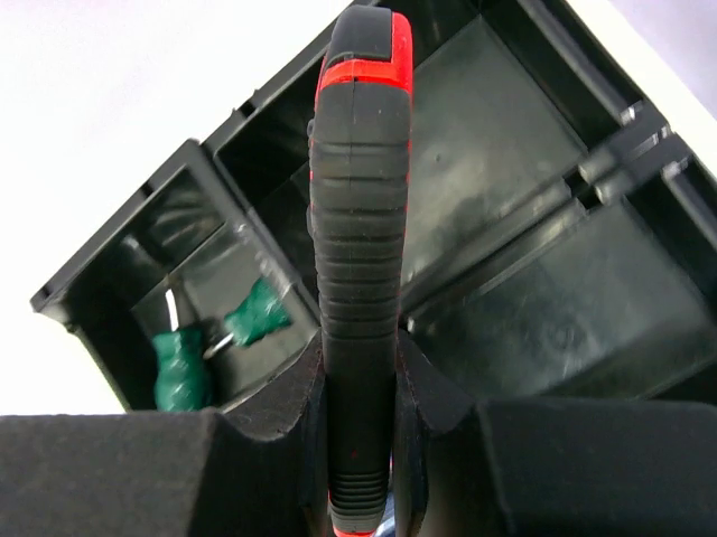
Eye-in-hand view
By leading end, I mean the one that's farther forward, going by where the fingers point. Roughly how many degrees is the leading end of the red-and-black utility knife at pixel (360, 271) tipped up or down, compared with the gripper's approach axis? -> up by 67°
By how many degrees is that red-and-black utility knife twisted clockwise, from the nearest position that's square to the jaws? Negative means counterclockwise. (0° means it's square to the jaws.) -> 1
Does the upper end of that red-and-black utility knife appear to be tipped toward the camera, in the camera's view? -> yes
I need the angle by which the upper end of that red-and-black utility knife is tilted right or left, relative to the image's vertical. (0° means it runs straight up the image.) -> right by 1°
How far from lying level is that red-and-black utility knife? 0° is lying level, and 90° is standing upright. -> 20°
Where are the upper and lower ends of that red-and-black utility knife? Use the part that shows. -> (363, 7) and (357, 535)
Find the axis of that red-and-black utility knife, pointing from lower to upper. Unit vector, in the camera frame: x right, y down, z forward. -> [0.01, -0.91, -0.41]
